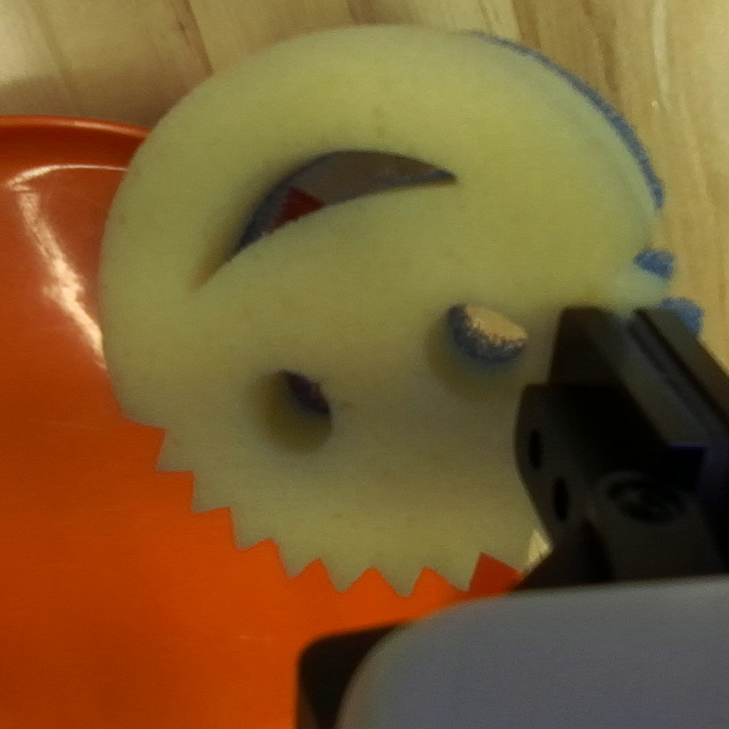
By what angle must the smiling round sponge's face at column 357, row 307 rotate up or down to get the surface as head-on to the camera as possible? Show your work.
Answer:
Normal (right, down, forward): [-0.17, 0.43, -0.89]
Result: turn it up by 23°
